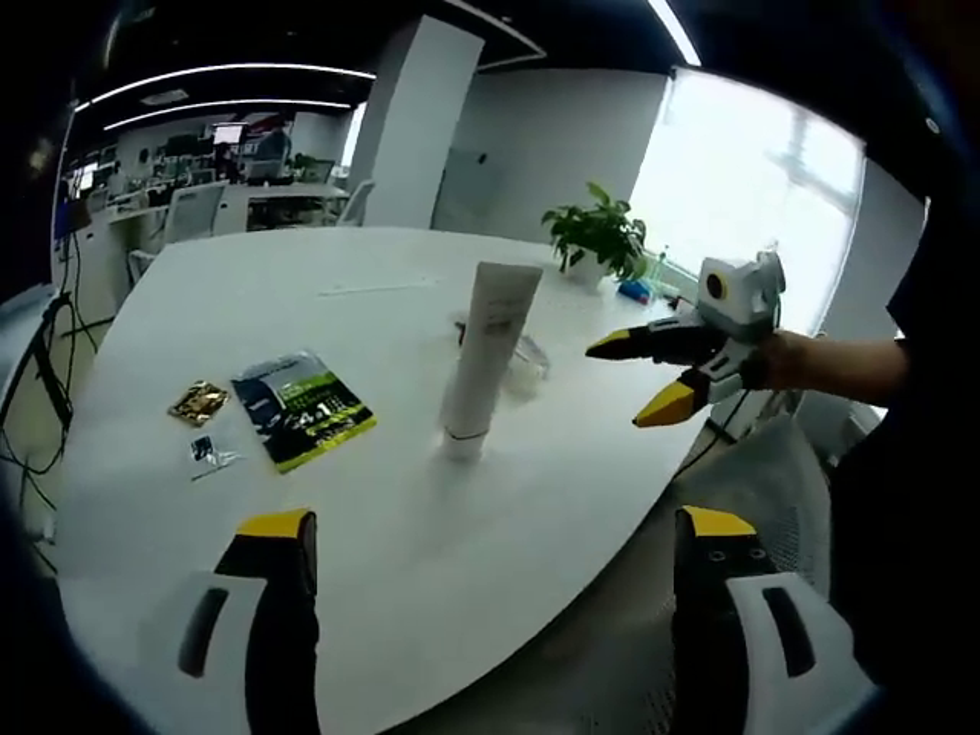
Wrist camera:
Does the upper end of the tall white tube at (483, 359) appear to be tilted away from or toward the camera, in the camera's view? Toward the camera
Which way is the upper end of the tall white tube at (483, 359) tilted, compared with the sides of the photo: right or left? Right
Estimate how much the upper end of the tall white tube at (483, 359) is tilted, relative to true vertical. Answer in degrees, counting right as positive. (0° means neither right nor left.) -2
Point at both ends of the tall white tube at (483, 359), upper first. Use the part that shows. (509, 260) and (458, 459)
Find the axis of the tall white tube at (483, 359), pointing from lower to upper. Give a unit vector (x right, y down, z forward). (0.23, -0.83, -0.51)
